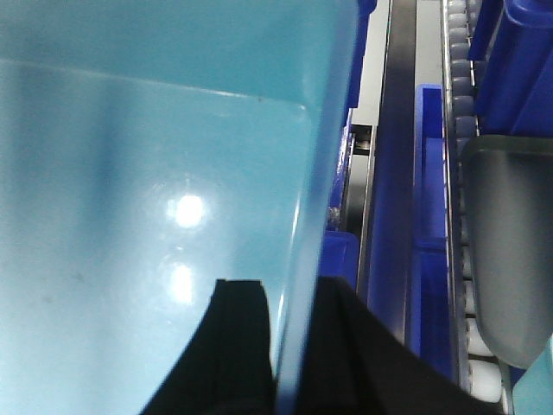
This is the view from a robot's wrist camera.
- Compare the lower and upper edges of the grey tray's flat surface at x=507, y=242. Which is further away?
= upper
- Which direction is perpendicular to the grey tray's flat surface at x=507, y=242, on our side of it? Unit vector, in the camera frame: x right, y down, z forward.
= [-0.14, -0.57, -0.81]
